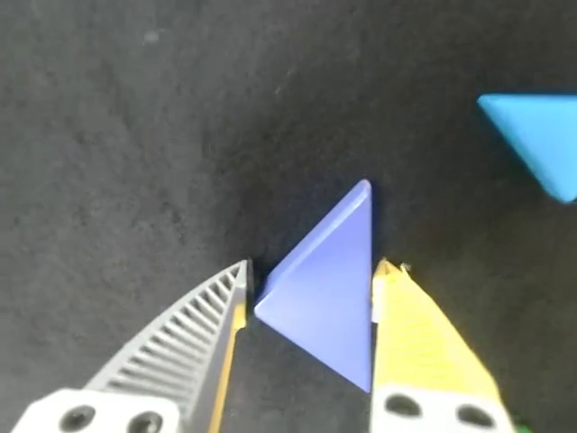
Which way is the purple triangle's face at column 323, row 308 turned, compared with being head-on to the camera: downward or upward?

Down.

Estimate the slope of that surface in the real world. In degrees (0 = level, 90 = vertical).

3 deg.

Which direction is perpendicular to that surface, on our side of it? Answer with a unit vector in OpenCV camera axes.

[0.03, 0.42, -0.91]

